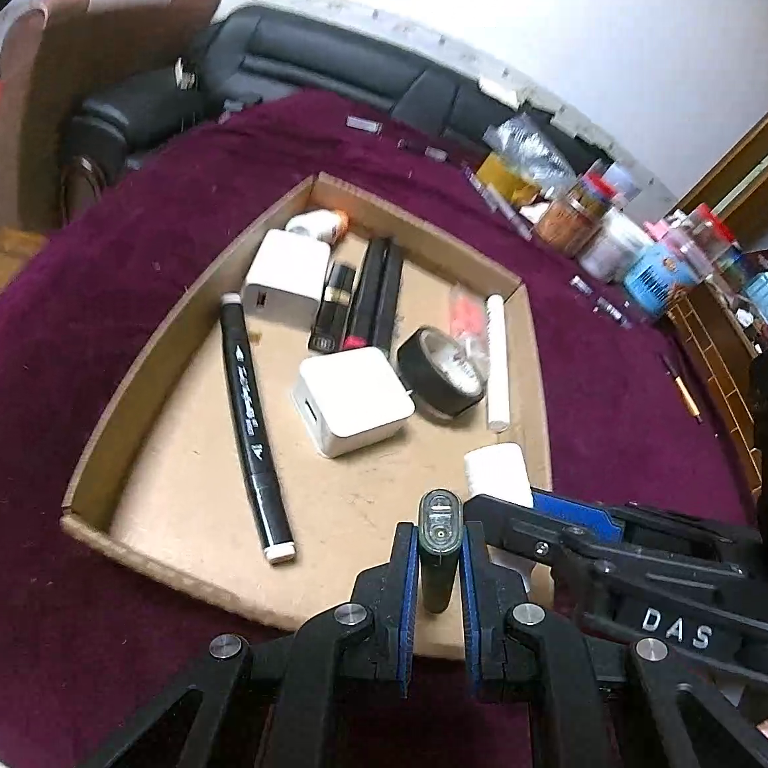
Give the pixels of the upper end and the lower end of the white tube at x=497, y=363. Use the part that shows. x=495, y=294 and x=498, y=432
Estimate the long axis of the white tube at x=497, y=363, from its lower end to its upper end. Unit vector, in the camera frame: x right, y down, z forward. x=0.17, y=-0.74, z=0.66
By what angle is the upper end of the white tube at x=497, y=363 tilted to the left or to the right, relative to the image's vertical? to the left by 1 deg
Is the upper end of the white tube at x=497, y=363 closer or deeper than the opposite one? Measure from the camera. deeper
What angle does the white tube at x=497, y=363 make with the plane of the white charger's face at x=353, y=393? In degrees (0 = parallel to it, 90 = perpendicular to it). 0 deg
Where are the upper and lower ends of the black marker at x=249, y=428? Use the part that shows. x=230, y=293 and x=281, y=562
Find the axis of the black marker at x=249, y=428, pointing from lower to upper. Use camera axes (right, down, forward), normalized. x=-0.31, y=-0.82, z=0.48
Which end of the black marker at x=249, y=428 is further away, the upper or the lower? the upper end
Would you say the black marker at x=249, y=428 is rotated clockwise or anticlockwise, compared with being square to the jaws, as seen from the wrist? anticlockwise
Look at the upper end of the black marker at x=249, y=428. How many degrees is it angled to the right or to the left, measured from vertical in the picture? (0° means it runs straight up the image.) to the left by 11 deg
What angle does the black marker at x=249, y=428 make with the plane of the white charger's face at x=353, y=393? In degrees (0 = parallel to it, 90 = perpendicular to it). 1 deg
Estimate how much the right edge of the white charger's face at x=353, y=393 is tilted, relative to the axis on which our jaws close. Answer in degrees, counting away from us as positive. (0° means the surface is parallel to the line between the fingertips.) 29
